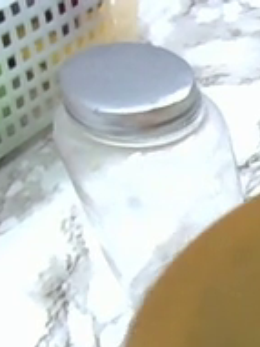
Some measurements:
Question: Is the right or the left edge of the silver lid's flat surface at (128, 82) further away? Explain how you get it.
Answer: Normal (right, down, forward): (-0.19, -0.75, -0.63)
Result: Left.

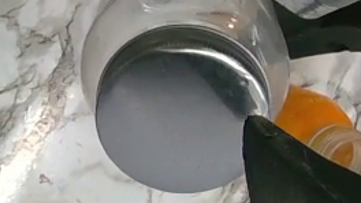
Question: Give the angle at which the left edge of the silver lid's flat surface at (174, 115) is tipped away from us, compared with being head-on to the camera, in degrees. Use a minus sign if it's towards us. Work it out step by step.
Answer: Normal (right, down, forward): (0.02, 0.51, -0.86)
Result: -1

